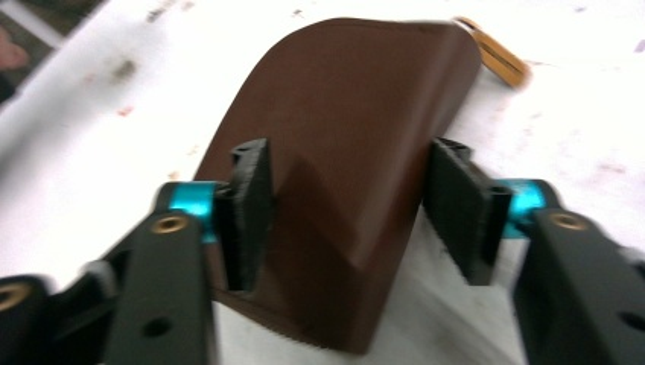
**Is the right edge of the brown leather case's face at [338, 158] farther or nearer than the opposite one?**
Nearer.

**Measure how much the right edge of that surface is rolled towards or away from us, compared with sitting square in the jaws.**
Towards us by 26 degrees.

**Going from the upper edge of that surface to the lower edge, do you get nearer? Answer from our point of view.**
Yep.

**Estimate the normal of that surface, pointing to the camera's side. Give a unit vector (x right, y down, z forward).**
x=-0.44, y=-0.35, z=-0.83

